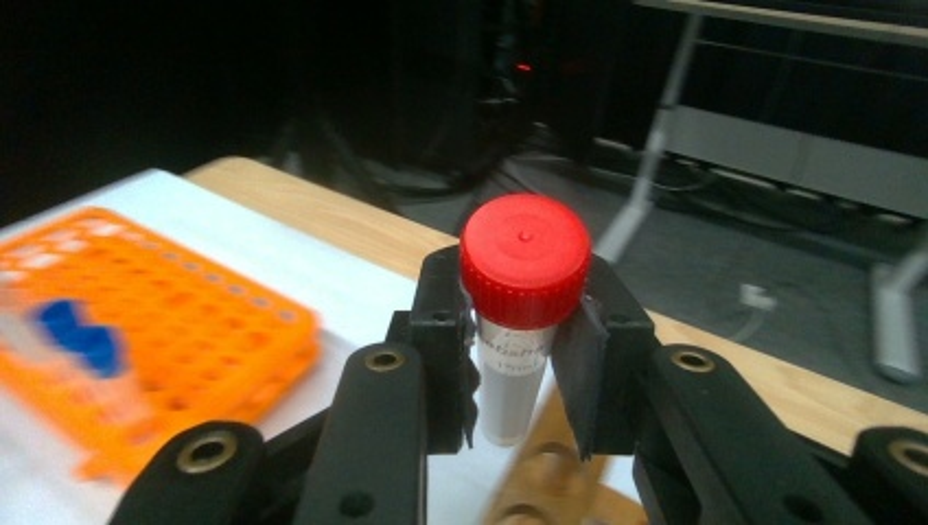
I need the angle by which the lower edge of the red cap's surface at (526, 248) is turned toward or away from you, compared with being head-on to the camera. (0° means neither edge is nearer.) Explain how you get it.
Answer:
Normal (right, down, forward): x=0.02, y=-0.53, z=-0.85
Result: Toward me by 34 deg.
